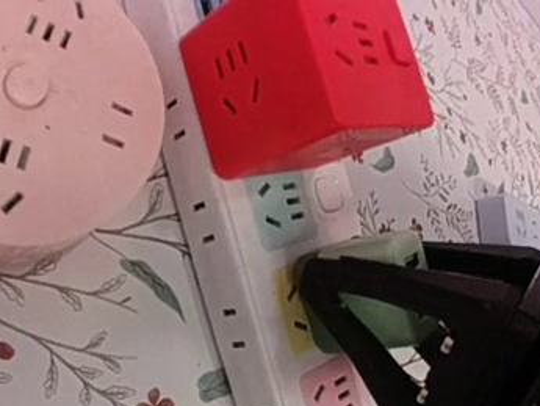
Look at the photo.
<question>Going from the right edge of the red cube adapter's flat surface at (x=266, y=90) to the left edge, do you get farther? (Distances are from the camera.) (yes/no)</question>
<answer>Yes.</answer>
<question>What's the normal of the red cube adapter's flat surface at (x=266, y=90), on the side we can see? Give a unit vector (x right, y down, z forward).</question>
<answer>x=-0.71, y=0.17, z=-0.68</answer>
